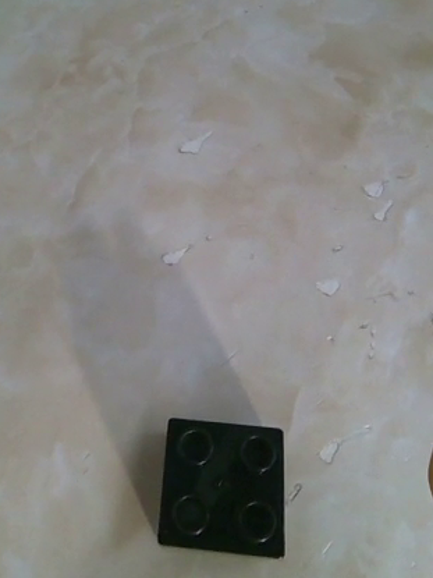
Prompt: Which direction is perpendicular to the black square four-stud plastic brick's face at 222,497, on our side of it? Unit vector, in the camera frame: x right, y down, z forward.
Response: [0.07, -0.47, -0.88]

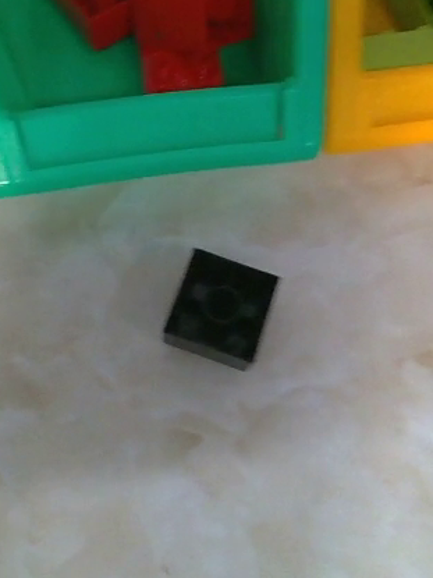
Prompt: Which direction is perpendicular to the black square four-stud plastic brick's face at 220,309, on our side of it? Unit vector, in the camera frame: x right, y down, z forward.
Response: [0.09, -0.30, -0.95]

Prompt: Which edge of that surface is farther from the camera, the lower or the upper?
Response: Upper

